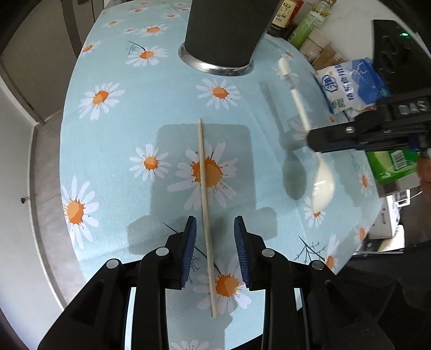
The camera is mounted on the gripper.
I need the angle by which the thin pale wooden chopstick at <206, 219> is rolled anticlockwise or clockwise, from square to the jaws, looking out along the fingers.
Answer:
anticlockwise by 6 degrees
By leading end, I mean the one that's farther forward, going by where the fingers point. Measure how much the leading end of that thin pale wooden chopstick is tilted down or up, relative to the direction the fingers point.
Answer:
up by 62 degrees
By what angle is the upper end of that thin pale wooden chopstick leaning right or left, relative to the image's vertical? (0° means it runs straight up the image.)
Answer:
left by 5 degrees
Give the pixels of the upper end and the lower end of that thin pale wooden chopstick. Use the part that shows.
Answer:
<199, 118> and <216, 317>
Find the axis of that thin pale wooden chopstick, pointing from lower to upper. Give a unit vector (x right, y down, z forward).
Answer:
[-0.08, -0.96, 0.25]
